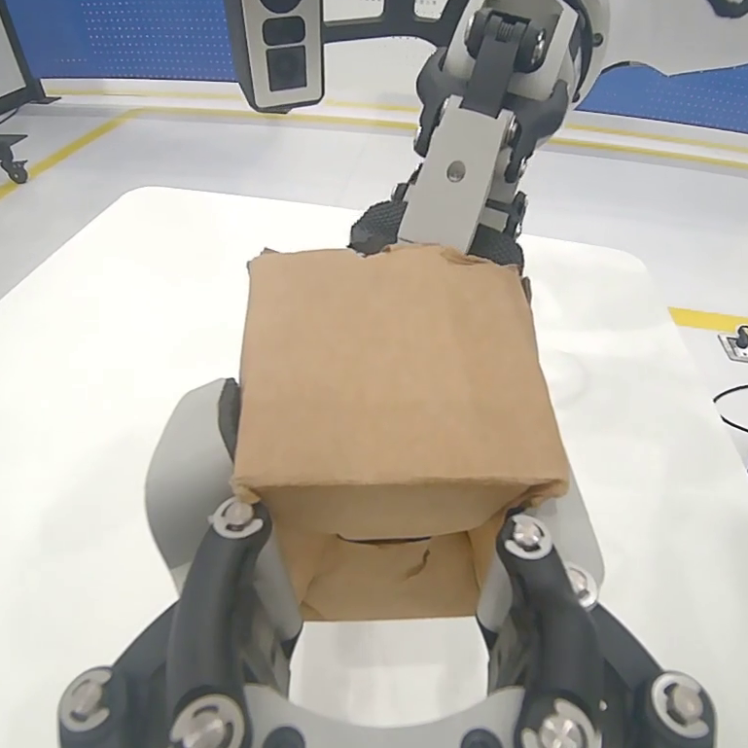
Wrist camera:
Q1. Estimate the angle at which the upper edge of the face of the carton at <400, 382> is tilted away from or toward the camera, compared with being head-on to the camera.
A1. 40° away

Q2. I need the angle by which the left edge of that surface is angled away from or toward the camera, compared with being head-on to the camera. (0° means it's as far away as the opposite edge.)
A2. 3° toward

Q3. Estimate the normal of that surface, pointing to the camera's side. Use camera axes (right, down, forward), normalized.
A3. [0.00, -0.66, -0.75]

